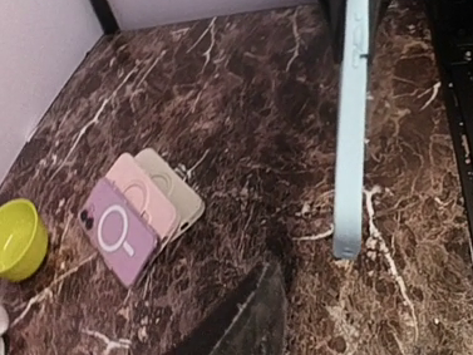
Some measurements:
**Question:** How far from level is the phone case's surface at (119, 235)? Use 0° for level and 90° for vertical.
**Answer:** 19 degrees.

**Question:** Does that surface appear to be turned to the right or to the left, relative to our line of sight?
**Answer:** To the left.

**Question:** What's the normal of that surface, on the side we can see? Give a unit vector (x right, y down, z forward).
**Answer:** (-0.54, -0.34, -0.77)

